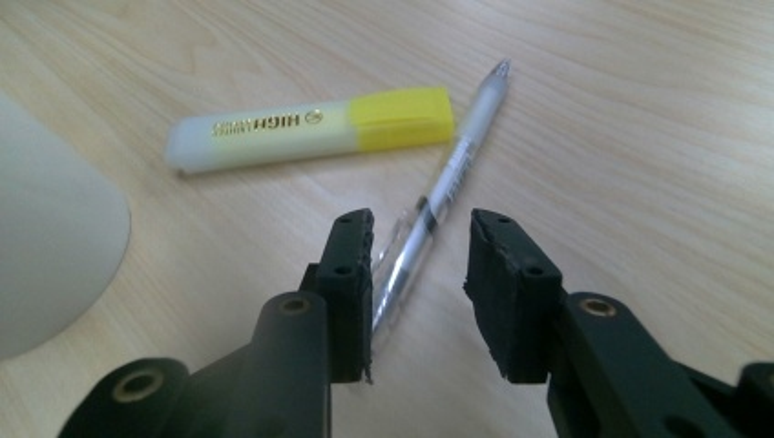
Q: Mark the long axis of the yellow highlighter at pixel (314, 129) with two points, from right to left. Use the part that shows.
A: (452, 109) and (163, 153)
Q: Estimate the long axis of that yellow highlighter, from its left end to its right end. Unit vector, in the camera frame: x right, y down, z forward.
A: (0.99, -0.14, -0.02)
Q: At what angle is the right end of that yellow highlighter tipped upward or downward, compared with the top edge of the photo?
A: Up by 9 degrees.
